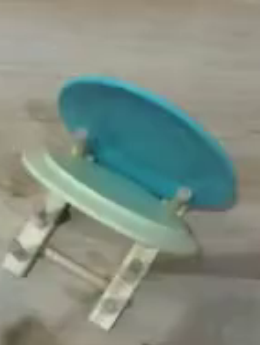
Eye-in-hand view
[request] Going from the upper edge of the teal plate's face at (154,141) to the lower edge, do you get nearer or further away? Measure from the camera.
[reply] further away
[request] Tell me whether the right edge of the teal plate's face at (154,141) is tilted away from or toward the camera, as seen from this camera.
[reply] toward
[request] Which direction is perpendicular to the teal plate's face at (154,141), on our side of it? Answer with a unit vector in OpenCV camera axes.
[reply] (-0.49, 0.76, -0.44)
